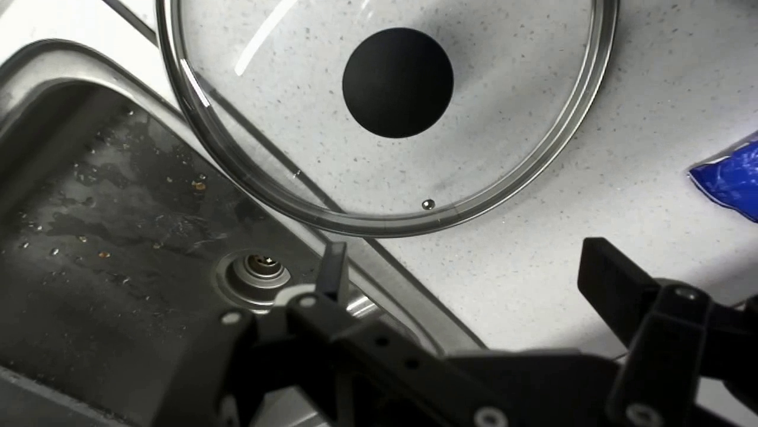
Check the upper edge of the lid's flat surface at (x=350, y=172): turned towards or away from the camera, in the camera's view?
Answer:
towards the camera
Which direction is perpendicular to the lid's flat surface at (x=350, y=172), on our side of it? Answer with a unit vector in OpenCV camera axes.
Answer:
[0.03, 0.58, -0.82]
